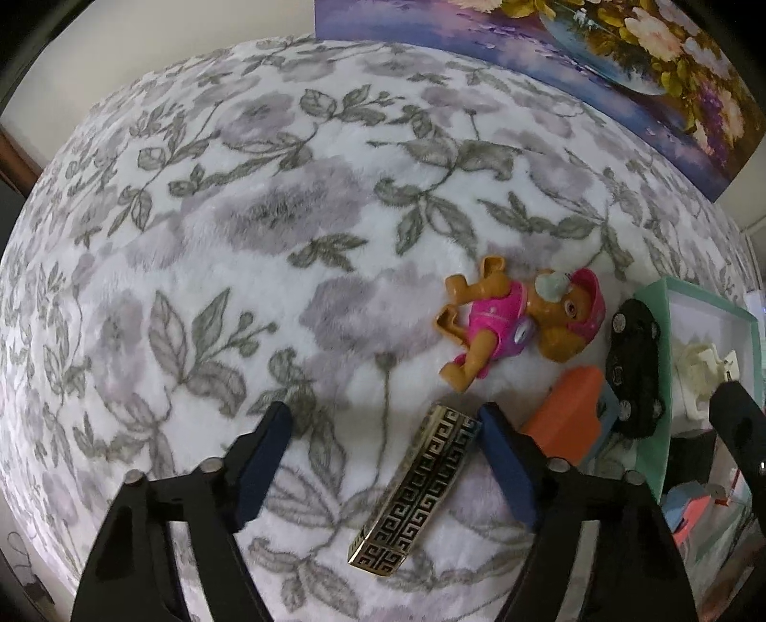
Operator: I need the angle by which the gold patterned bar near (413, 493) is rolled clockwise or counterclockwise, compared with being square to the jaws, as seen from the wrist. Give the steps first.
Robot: Ends: upper (456, 410); lower (364, 572)
Axis, lower to upper (right, down, forward): [0.45, -0.85, 0.28]
Fingers: [-0.02, -0.21, 0.98]
Result: clockwise by 30°
